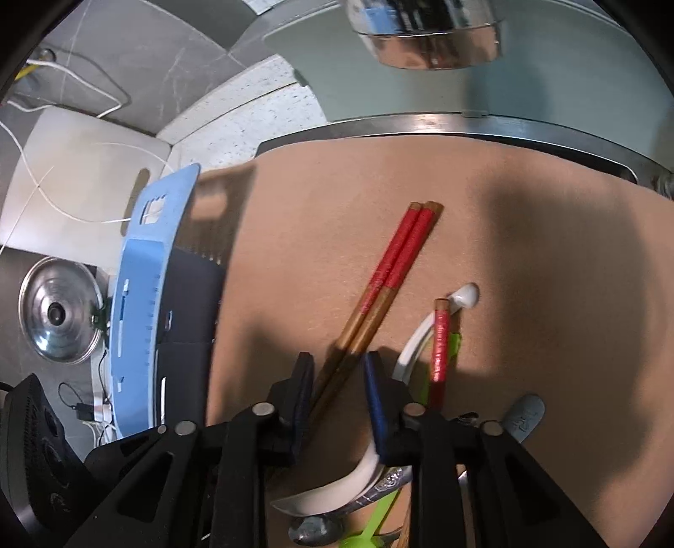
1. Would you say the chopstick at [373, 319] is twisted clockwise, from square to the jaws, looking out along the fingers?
yep
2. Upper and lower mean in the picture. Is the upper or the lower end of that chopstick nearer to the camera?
upper
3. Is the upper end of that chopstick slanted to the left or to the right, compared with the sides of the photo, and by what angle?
right by 30 deg
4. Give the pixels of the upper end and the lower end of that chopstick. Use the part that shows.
[436, 202] and [303, 432]
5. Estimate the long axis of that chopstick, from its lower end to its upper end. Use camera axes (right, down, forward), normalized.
(0.47, -0.88, -0.08)
